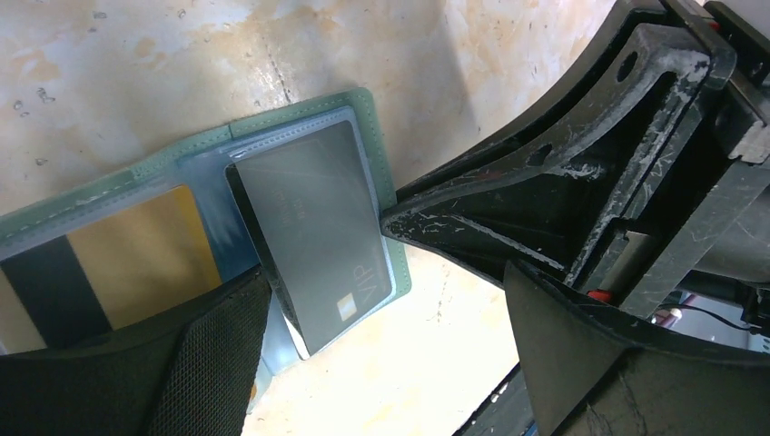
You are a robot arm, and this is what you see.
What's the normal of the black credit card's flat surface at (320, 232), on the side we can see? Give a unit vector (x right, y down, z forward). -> x=0.63, y=0.18, z=-0.76
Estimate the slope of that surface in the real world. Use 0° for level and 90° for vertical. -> 6 degrees
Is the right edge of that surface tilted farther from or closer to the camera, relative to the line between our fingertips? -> farther
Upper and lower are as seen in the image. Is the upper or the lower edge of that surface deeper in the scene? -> lower
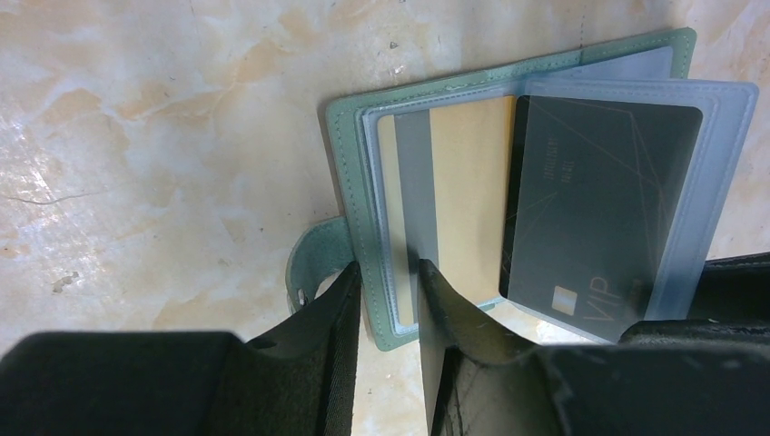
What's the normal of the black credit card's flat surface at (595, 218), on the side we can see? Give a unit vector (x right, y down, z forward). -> x=-0.71, y=0.27, z=-0.64
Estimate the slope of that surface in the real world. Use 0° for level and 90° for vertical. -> 65 degrees
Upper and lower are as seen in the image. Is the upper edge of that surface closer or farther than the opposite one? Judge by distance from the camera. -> closer
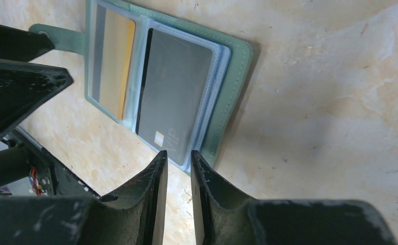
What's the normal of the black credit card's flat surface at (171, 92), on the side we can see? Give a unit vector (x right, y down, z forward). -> x=-0.55, y=0.26, z=-0.79
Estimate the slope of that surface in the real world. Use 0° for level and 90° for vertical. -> 1 degree
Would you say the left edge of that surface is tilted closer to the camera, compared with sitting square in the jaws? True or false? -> false
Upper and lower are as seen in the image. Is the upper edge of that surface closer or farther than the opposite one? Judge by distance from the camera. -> closer
